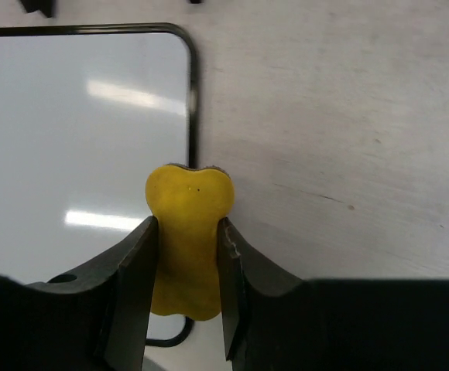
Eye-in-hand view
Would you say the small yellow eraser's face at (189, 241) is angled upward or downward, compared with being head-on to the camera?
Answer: down
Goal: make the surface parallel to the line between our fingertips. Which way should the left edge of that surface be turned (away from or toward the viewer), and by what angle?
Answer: turn it 2° toward the viewer
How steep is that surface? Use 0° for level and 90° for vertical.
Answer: 27°
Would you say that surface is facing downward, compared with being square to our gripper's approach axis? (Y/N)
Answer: N
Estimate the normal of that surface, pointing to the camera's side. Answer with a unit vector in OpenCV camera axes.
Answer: (0.03, 0.13, -0.99)
